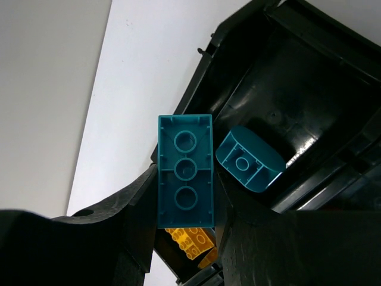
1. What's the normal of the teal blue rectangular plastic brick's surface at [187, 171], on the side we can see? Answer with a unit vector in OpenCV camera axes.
[-0.02, -0.26, -0.97]
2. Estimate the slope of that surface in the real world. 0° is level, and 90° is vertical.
47°
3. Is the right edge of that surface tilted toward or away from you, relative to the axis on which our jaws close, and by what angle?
0°
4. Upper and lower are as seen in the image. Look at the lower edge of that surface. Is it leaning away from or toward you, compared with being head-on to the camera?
Toward
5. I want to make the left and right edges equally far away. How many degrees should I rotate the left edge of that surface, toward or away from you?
Turn it 2° toward me
